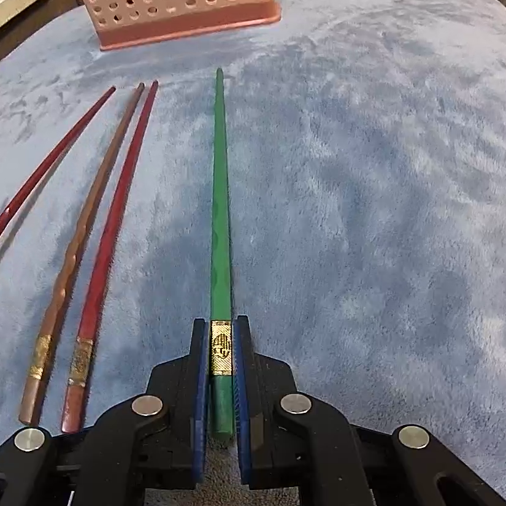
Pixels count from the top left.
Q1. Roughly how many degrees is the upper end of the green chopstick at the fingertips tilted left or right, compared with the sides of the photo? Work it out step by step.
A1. Ends: upper (x=219, y=68); lower (x=223, y=438)
Result: Left by 1 degree

